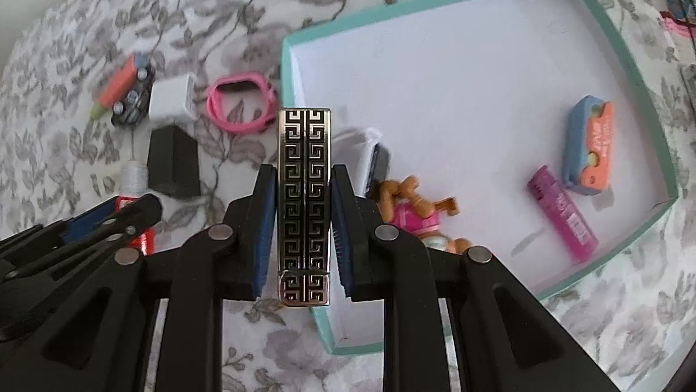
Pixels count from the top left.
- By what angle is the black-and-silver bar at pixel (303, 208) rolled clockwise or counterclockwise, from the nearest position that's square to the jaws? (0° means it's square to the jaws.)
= 0 degrees
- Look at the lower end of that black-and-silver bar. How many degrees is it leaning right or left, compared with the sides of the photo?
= 1 degree left
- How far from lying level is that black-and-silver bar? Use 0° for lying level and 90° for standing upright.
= 16 degrees
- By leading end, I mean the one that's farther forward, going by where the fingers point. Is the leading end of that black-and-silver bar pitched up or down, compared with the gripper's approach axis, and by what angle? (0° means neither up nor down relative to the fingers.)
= 64 degrees up
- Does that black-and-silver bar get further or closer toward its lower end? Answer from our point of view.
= Further
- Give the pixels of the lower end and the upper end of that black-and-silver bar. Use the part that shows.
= (302, 308) and (304, 107)
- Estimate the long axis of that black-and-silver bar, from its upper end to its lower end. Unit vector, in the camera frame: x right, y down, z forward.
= [0.00, 0.99, 0.15]
